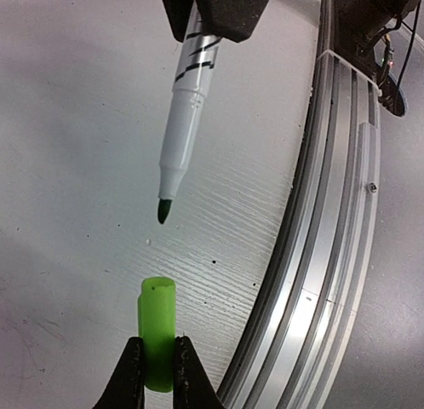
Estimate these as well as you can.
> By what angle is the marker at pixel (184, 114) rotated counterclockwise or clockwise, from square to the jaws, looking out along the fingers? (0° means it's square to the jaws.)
clockwise by 13 degrees
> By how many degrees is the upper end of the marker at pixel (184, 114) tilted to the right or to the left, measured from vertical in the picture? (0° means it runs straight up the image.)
to the right by 12 degrees
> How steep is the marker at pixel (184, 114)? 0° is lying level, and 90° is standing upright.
27 degrees
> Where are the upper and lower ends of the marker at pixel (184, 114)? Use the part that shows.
(208, 5) and (160, 223)
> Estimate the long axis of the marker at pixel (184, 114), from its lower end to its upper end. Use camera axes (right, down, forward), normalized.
x=0.24, y=-0.96, z=-0.15
